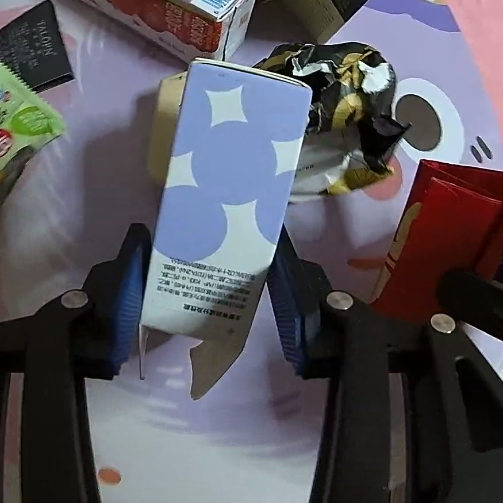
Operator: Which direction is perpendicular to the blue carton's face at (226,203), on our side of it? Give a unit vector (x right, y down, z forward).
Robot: x=0.08, y=0.38, z=-0.92
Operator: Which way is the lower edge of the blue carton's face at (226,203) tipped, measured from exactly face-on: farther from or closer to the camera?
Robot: farther from the camera
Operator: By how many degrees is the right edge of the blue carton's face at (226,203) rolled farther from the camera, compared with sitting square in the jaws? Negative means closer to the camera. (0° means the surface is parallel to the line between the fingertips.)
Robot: -4
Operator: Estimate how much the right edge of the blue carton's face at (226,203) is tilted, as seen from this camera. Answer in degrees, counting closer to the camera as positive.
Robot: -1
